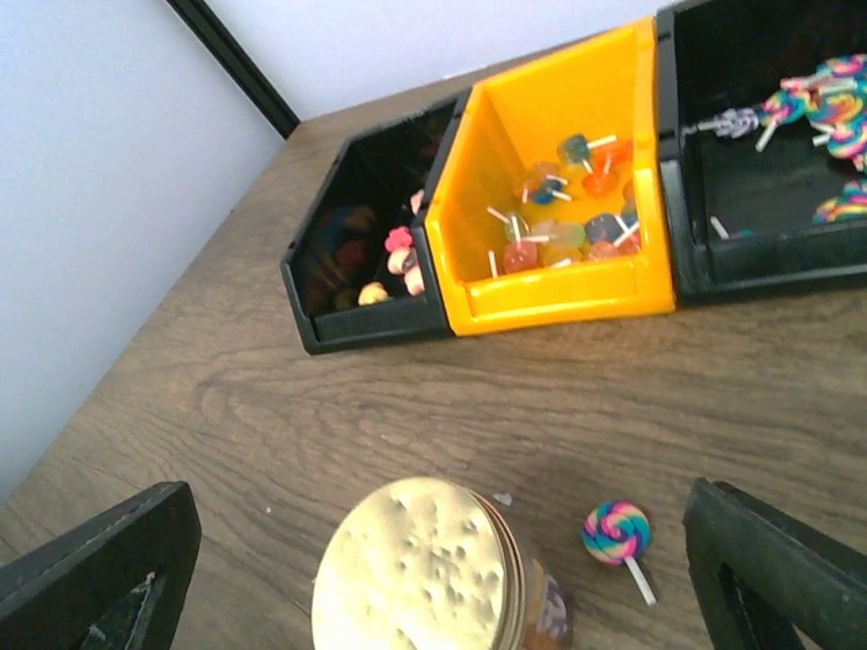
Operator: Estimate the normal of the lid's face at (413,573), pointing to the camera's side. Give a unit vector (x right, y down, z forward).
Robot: (-0.51, -0.56, -0.66)
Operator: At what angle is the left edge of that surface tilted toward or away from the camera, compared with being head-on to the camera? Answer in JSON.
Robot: {"direction": "away", "degrees": 33}
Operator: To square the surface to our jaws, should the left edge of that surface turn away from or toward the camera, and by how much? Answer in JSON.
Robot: {"turn": "toward", "degrees": 30}
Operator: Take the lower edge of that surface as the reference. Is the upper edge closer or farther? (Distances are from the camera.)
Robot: farther
